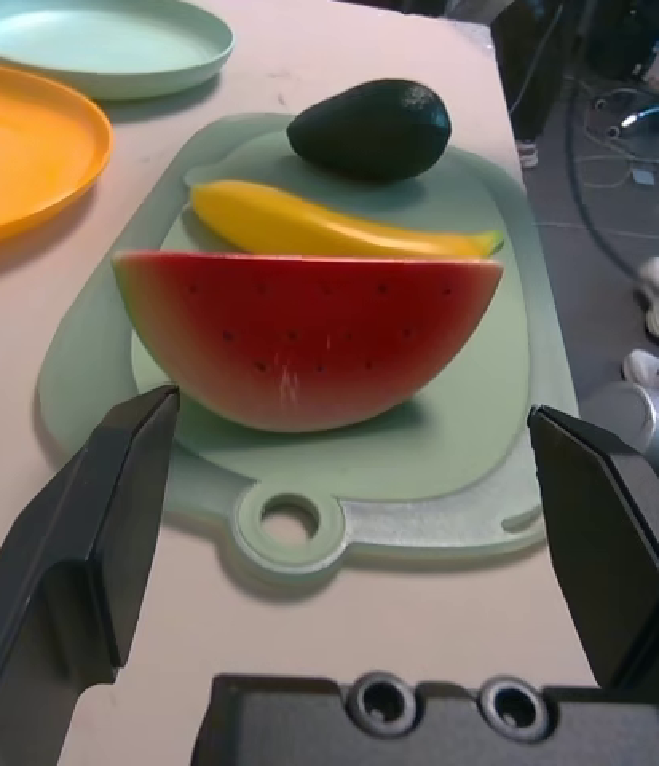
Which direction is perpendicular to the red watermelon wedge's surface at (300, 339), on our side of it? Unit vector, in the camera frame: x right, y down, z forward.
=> (0.28, 0.39, -0.88)
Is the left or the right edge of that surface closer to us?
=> Left.
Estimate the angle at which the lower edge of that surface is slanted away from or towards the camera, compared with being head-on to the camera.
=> Away by 20 degrees.
